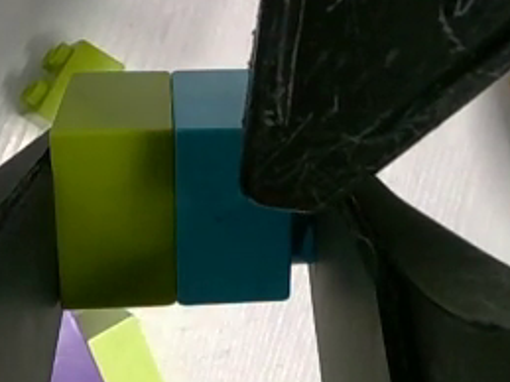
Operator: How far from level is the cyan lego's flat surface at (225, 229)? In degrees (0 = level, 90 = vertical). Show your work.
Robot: Normal (right, down, forward): x=0.09, y=0.47, z=-0.88
Up: x=0.46, y=0.05, z=-0.89
Result: 32 degrees
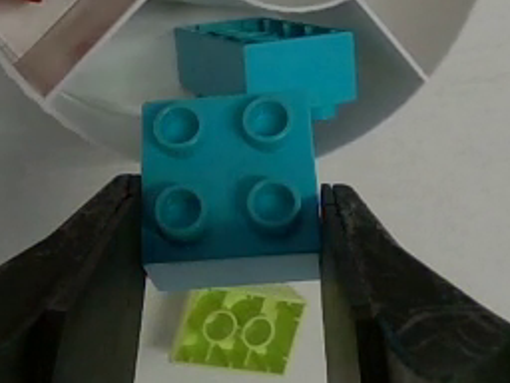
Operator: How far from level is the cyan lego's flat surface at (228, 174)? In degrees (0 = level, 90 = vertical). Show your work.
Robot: Normal (right, down, forward): x=-0.08, y=-0.31, z=-0.95
Up: x=0.36, y=0.26, z=-0.89
Result: 42 degrees
